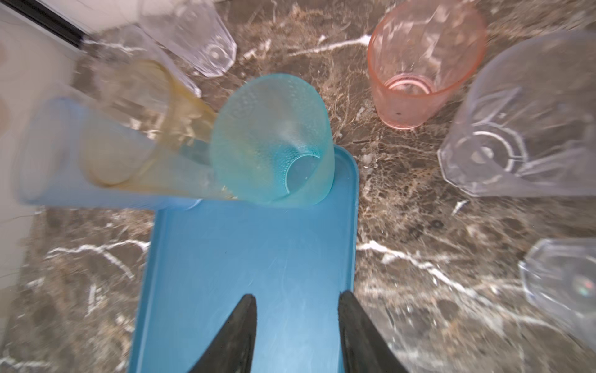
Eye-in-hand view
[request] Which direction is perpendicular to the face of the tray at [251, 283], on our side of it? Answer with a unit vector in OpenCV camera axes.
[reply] (-0.32, -0.15, -0.94)
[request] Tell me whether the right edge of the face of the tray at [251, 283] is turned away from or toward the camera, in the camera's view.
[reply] Toward
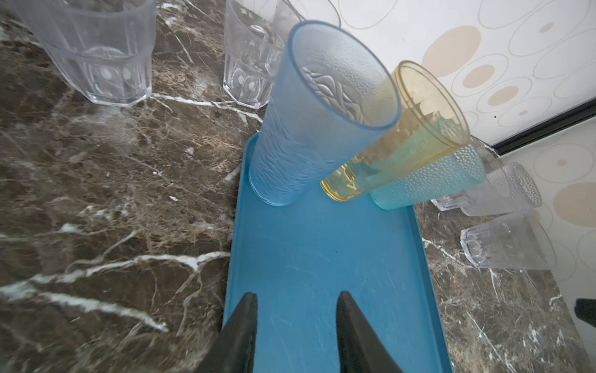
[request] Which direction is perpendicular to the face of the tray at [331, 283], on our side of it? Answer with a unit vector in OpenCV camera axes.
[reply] (0.45, -0.38, -0.81)
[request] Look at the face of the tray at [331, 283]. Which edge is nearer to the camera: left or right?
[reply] Left
